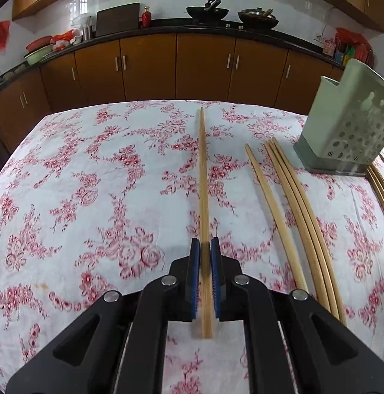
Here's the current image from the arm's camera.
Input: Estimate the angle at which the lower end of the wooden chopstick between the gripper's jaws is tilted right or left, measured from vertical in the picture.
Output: 2 degrees right
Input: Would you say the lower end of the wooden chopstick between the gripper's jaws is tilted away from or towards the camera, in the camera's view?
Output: towards
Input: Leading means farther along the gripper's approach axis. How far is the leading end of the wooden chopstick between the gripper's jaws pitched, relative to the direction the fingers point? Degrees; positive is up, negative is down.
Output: 37
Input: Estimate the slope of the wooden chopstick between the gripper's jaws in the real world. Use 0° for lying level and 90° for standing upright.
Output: 0 degrees
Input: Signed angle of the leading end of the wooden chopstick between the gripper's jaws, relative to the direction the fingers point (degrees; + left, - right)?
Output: 2
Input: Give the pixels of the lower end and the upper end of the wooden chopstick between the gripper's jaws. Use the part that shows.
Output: <208, 338> and <201, 107>
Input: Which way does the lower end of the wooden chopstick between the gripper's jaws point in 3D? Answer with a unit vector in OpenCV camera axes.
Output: (-0.02, 0.79, -0.61)
